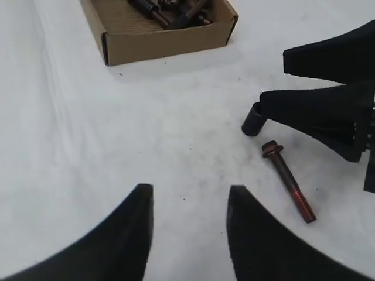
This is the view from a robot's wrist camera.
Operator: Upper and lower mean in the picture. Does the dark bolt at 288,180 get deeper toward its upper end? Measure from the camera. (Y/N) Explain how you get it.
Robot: Ends: upper 268,142; lower 311,222
Axis, lower to upper (right, down, forward): (-0.33, -0.85, 0.41)
Result: Y
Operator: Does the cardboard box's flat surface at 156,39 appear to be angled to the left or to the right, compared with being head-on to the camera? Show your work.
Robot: Normal (right, down, forward): (0.41, 0.80, -0.44)
Result: right
